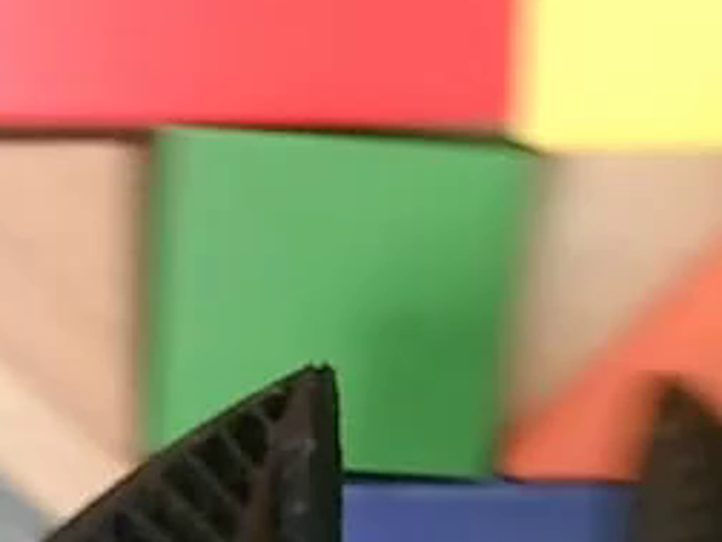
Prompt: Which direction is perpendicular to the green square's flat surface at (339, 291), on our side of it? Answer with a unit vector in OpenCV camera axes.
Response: (0.00, 0.30, -0.95)

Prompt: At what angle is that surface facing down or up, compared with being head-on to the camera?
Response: down by 18°

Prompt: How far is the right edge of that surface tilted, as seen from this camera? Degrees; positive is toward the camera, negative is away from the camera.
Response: 1

